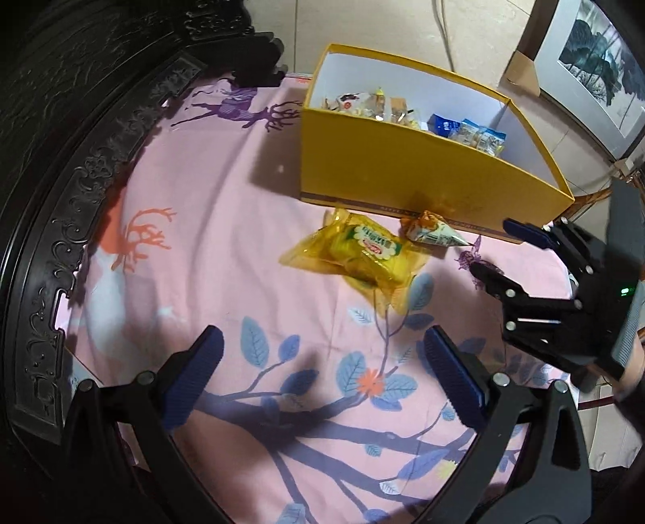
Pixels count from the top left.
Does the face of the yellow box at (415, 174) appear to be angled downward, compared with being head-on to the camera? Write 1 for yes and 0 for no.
1
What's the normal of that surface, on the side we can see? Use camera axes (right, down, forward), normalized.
x=-0.12, y=0.90, z=-0.42
